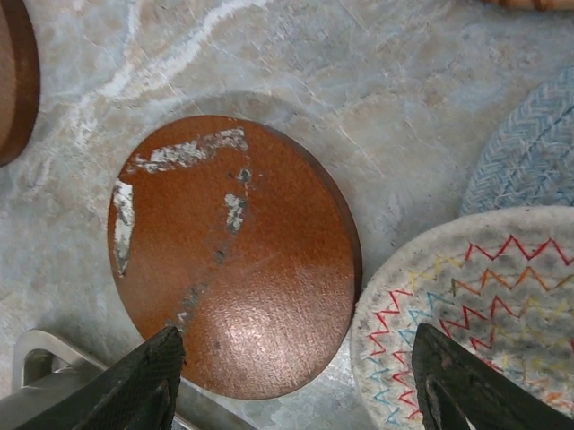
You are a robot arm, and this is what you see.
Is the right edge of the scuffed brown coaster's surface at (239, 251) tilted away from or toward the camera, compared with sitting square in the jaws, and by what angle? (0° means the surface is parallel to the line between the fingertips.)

toward by 22°

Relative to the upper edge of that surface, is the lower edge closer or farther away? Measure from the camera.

farther away

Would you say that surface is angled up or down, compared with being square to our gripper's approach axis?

up

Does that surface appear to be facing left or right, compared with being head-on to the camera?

left

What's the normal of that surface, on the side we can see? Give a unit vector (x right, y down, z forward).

[-0.39, 0.18, -0.90]

